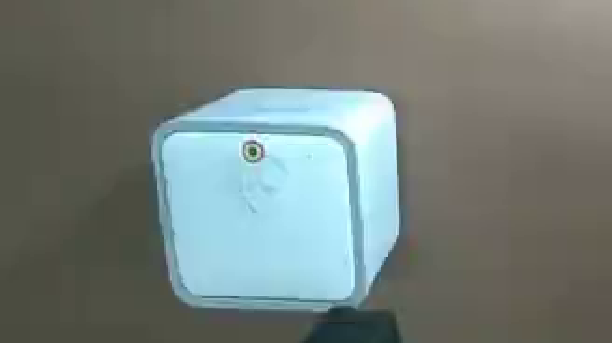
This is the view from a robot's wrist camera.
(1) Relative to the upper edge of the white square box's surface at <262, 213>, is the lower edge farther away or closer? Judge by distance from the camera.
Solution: Farther away.
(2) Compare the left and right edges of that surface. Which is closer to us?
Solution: The right edge.
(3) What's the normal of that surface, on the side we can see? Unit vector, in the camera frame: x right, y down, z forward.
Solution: [-0.37, 0.35, -0.86]
